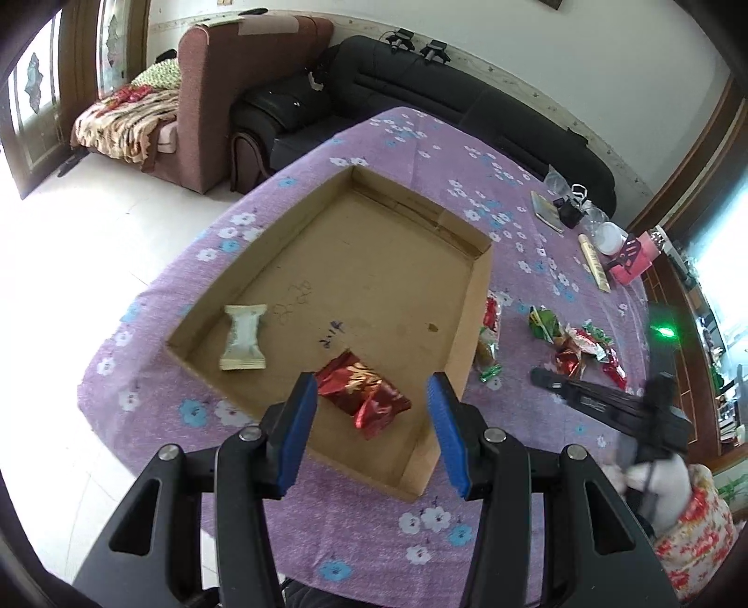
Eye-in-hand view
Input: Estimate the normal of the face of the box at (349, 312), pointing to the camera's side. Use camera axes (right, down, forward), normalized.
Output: (0.31, -0.52, -0.80)
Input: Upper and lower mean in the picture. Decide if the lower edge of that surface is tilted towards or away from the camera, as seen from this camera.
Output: towards
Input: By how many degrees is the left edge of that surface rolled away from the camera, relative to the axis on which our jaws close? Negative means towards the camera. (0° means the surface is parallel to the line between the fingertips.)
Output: -17
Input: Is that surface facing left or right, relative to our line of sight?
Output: right
